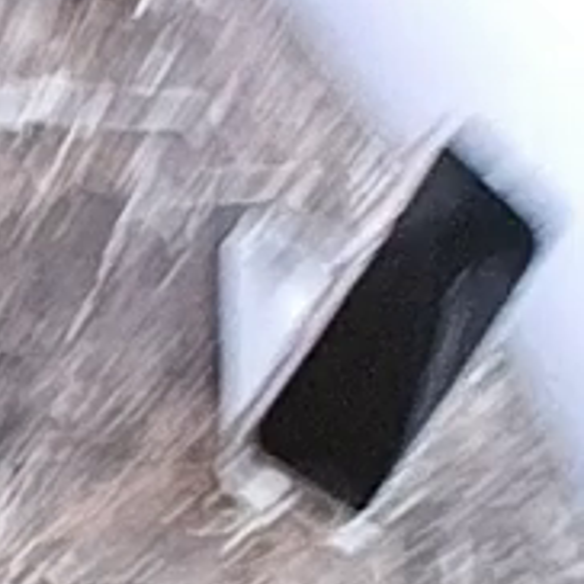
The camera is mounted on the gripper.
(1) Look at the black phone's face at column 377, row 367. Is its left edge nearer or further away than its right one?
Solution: nearer
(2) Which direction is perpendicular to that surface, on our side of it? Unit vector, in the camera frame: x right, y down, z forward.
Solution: (0.41, 0.37, -0.84)
